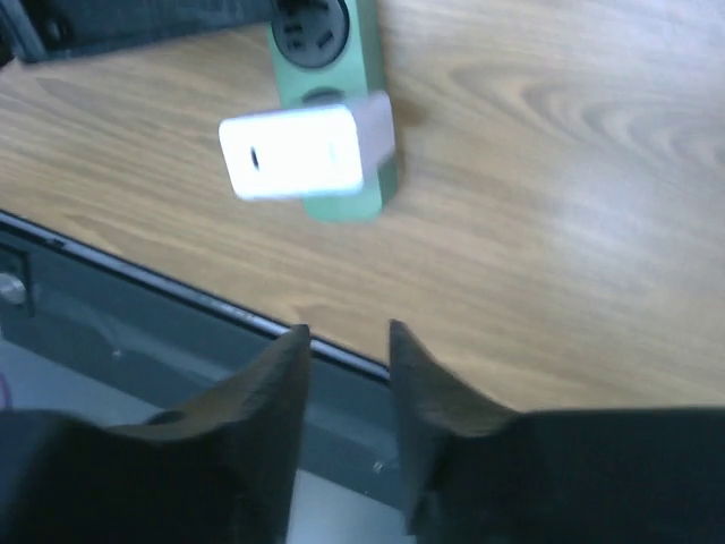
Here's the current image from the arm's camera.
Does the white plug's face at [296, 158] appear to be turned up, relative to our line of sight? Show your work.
Normal (right, down, forward): (-0.26, 0.42, -0.87)
Result: no
